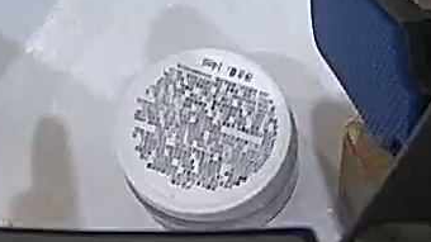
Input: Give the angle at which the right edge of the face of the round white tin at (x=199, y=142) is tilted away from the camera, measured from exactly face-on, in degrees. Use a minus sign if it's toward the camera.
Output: -6
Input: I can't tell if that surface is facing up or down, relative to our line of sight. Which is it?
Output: up
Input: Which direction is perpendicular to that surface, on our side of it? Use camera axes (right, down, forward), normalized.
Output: (-0.09, -0.23, -0.97)
